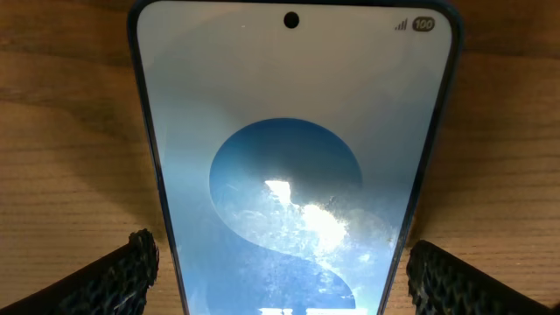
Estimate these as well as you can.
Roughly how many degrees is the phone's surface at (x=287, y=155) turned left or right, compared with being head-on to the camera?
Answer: 1° left
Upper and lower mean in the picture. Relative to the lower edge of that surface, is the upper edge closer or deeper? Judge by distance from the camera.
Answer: closer
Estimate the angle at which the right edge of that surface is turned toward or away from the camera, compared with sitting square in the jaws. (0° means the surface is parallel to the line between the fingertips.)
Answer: 2° toward
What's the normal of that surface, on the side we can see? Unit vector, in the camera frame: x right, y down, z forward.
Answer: x=-0.05, y=0.41, z=-0.91
